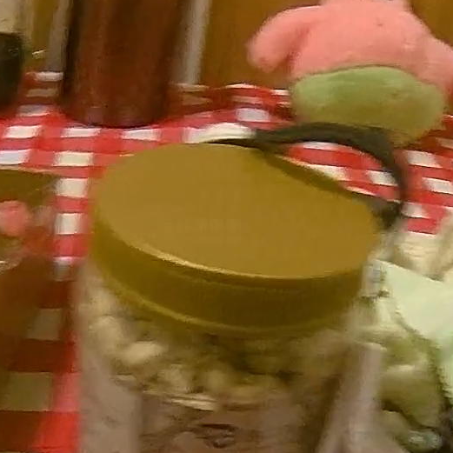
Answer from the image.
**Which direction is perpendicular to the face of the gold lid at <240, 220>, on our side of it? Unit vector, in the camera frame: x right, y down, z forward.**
x=0.15, y=-0.86, z=-0.49

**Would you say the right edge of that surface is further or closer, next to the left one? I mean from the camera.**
further

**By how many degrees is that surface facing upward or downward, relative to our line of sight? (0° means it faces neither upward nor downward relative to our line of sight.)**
61 degrees upward

